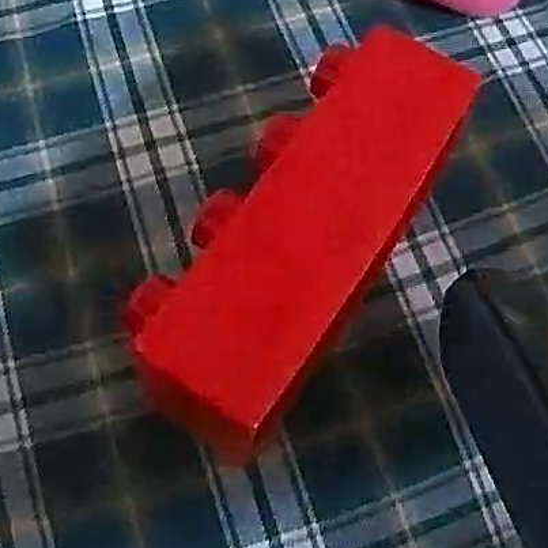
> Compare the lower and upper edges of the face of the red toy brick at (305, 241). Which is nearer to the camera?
the lower edge
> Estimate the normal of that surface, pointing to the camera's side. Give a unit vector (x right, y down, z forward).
(0.09, -0.37, -0.93)
